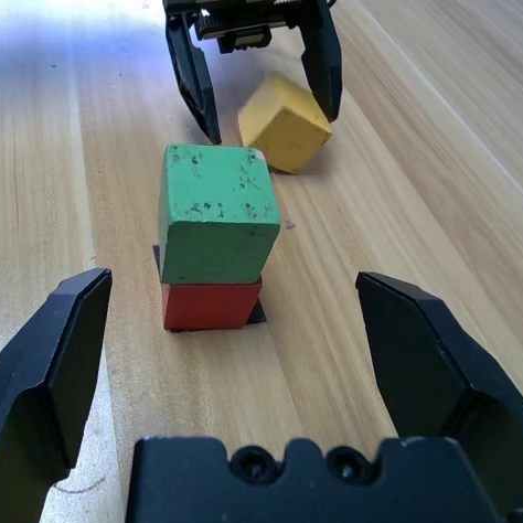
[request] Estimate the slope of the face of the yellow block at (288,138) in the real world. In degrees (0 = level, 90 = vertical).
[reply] 88 degrees
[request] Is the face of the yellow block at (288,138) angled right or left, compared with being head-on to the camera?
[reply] Right
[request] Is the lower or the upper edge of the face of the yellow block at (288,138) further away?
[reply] Lower
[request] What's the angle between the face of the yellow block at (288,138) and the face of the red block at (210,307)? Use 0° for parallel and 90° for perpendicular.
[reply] 6 degrees
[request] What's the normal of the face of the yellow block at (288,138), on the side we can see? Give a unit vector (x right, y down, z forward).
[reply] x=0.08, y=0.78, z=-0.62
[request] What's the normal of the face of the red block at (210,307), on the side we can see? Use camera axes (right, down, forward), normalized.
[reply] x=0.17, y=0.80, z=-0.57
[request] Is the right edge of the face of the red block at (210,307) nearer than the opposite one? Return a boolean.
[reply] False
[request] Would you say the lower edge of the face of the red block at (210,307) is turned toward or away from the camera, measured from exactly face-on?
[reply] Away
